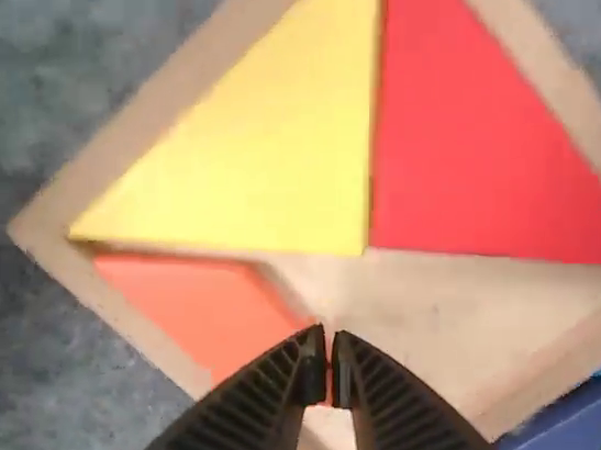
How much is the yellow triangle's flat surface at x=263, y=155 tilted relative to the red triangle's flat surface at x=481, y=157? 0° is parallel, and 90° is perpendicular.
3°
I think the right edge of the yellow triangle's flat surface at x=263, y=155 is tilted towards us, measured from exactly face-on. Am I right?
Yes
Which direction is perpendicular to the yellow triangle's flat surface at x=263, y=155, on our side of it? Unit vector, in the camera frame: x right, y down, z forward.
[-0.12, 0.21, -0.97]
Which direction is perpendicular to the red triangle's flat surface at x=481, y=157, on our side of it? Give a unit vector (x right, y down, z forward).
[-0.07, 0.22, -0.97]
